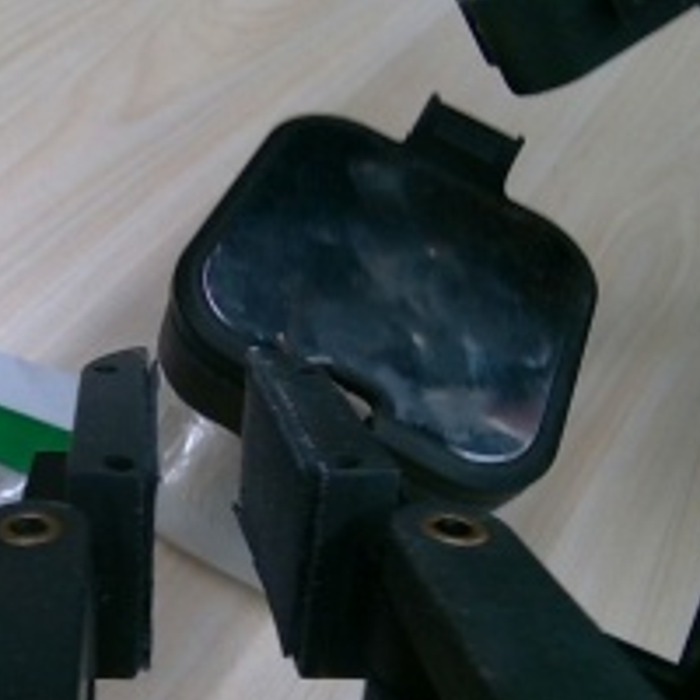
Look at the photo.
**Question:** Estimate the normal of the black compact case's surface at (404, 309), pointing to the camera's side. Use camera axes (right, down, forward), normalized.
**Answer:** (0.37, -0.55, -0.75)

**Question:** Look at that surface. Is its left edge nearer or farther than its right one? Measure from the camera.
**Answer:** Nearer

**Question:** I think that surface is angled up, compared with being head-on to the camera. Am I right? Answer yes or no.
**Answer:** Yes

